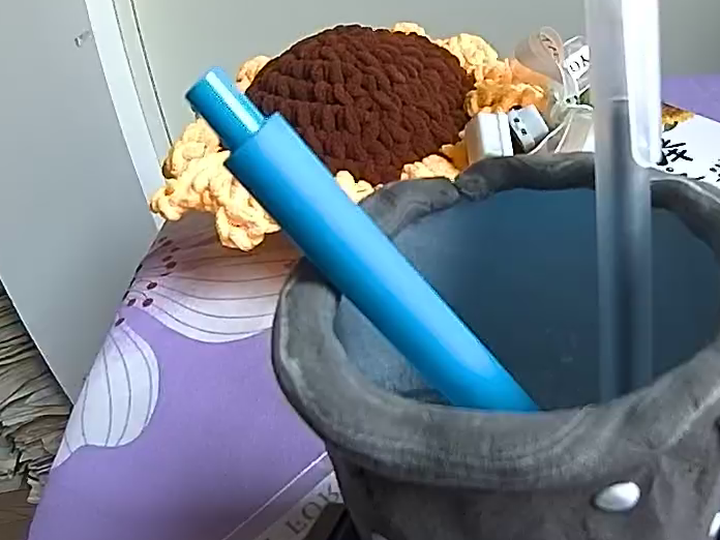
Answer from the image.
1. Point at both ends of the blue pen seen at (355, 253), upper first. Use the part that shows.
(201, 78) and (517, 425)
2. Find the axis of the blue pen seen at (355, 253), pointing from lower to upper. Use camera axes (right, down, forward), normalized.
x=-0.66, y=-0.70, z=-0.29
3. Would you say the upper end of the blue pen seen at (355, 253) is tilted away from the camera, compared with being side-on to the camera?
no
